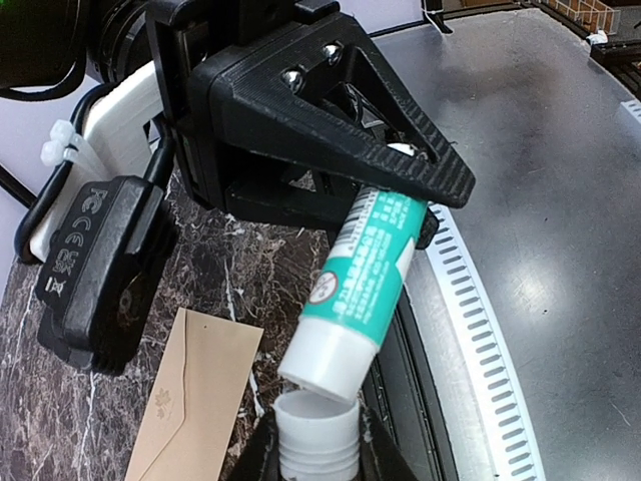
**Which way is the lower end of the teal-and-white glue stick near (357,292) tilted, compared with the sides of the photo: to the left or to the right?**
To the left

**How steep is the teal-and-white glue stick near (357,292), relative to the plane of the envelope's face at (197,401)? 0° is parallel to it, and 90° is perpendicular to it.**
1°

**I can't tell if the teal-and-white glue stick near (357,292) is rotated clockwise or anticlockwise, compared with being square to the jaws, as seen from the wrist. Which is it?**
Clockwise

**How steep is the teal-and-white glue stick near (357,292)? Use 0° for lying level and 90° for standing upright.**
1°

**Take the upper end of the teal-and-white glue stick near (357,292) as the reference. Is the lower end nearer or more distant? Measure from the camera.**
Nearer

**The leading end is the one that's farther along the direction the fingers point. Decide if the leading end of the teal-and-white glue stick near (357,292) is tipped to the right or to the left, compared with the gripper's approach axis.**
To the right

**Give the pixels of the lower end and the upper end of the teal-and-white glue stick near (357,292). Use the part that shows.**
(315,392) and (396,189)

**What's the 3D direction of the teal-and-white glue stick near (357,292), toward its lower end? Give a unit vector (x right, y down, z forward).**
(-0.39, 0.83, -0.40)

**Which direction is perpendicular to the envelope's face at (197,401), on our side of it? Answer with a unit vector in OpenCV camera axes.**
(-0.25, -0.49, -0.83)

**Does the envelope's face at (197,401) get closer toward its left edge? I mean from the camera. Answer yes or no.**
No

